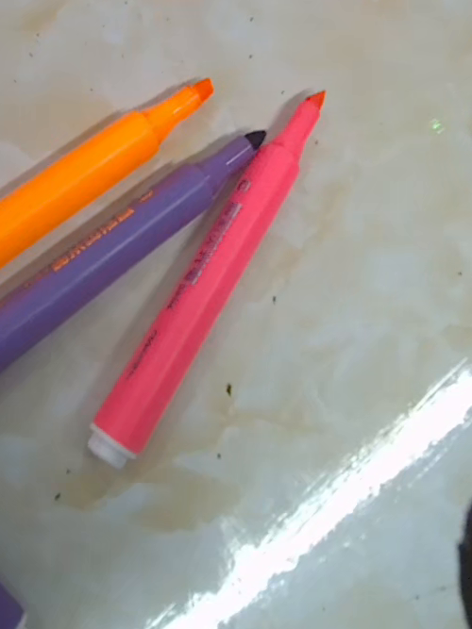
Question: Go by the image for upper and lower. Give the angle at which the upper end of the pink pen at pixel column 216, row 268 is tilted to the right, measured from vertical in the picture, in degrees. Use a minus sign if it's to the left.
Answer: 30

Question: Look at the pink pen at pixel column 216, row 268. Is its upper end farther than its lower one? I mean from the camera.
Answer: Yes

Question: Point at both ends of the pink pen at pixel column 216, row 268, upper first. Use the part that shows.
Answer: column 320, row 90 and column 104, row 461

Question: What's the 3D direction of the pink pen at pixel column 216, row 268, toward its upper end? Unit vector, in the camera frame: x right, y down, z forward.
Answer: [0.51, -0.84, 0.18]

